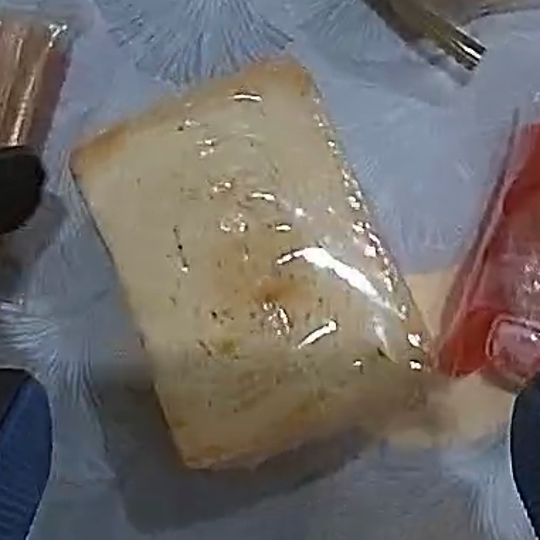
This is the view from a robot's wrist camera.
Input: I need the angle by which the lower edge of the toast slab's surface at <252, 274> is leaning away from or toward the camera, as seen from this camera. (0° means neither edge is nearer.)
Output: Toward the camera by 6 degrees.
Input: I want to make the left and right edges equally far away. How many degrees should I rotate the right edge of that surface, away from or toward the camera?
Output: Turn it away from the camera by 7 degrees.
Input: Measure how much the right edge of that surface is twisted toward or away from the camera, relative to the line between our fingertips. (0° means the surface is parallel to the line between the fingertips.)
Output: Toward the camera by 6 degrees.
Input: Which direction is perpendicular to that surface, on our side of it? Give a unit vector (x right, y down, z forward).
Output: x=-0.10, y=-0.10, z=-0.99
